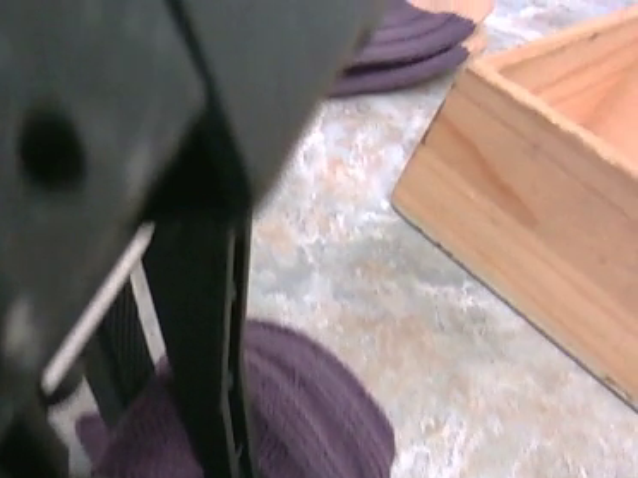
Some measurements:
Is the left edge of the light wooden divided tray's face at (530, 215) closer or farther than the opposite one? farther
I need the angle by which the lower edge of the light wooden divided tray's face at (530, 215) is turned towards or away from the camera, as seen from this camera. 17° away
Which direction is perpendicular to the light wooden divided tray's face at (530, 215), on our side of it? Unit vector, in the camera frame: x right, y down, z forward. (-0.66, 0.28, -0.70)
